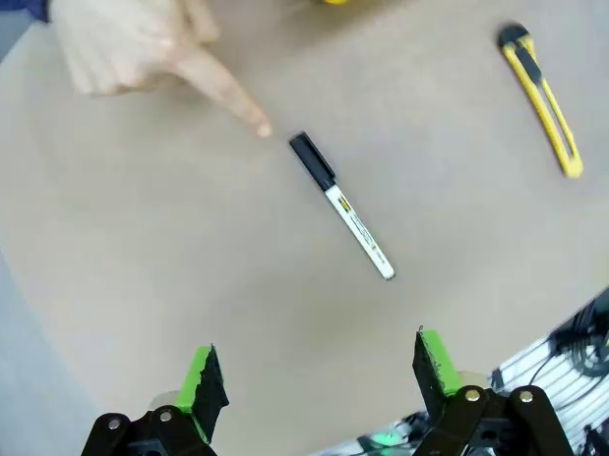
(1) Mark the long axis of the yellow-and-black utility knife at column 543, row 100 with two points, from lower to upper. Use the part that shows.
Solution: column 575, row 177 and column 503, row 27
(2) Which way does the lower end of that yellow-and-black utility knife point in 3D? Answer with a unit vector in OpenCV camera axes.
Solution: [0.51, 0.85, 0.12]
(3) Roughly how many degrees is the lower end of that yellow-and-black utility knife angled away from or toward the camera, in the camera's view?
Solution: Away from the camera by 7 deg
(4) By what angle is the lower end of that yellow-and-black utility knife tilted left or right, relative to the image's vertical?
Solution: Right by 26 deg
